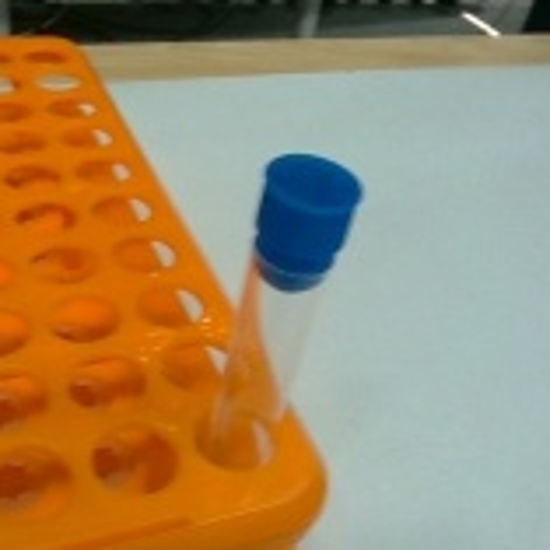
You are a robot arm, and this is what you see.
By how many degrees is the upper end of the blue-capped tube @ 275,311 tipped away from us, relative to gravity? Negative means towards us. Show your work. Ends: upper 318,157; lower 232,468
Axis, lower to upper (right, down, forward): x=0.19, y=-0.71, z=-0.68
Up: x=0.18, y=-0.78, z=-0.60
Result: -6
